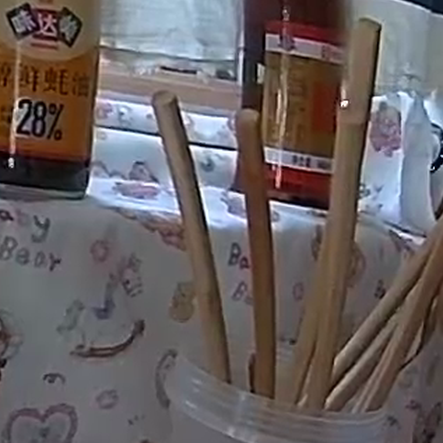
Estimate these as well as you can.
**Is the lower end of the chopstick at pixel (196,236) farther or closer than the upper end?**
farther

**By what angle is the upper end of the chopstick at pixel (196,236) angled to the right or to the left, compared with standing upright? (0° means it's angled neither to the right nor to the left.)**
18 degrees to the left

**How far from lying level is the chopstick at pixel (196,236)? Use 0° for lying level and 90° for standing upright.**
54 degrees

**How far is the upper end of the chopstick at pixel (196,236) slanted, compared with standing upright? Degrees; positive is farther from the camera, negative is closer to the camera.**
-33

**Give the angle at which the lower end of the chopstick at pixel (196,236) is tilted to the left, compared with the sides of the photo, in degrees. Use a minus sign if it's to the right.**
-11

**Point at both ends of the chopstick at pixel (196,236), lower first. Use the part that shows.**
(220,384) and (161,89)

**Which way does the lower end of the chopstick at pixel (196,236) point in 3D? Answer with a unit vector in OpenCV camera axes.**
(0.14, 0.78, 0.61)

